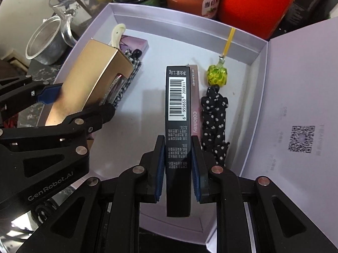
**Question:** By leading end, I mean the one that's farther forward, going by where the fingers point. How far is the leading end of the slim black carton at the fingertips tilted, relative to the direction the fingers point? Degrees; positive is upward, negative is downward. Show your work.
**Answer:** Ends: upper <177, 66>; lower <179, 217>
Axis, lower to upper (right, down, forward): x=-0.01, y=-1.00, z=0.02
Fingers: x=0.05, y=-0.42, z=0.91
Result: 64

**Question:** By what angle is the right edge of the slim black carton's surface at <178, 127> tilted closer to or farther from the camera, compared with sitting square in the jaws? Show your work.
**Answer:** Normal (right, down, forward): x=-0.10, y=-0.01, z=-1.00
Line between the fingertips: x=1.00, y=0.01, z=-0.05
Result: 2° closer to the camera

